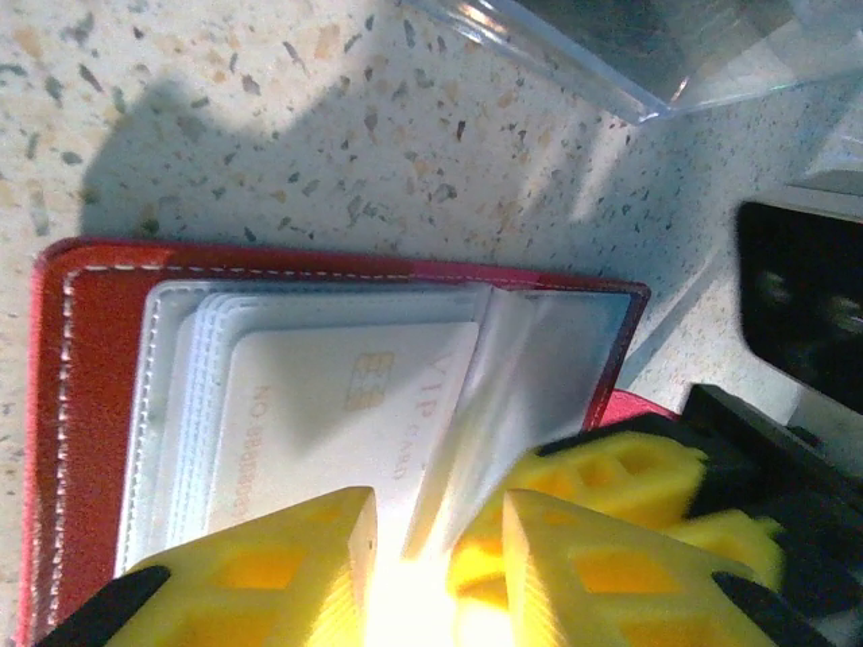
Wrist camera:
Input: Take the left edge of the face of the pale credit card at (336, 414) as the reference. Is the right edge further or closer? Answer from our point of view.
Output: further
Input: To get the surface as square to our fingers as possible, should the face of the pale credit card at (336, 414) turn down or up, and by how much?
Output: turn it up by 7°
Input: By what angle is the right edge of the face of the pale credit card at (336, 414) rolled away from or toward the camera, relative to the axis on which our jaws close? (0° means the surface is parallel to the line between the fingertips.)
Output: away by 43°
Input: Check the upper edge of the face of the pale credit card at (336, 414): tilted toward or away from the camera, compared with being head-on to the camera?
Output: toward
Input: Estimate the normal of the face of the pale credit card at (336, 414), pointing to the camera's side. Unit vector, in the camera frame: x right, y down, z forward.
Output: x=0.67, y=0.41, z=-0.62
